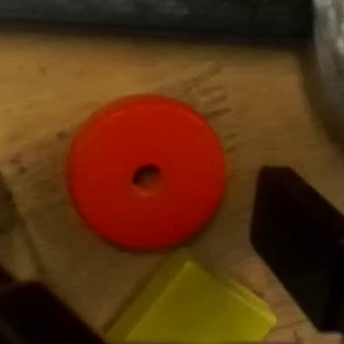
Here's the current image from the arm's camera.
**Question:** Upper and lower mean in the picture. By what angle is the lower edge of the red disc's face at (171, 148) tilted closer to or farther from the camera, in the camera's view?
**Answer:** 16° farther

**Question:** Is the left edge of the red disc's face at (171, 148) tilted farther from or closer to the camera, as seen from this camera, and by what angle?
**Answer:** 12° closer

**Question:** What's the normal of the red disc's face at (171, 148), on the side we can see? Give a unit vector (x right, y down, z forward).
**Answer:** [0.20, 0.30, -0.93]

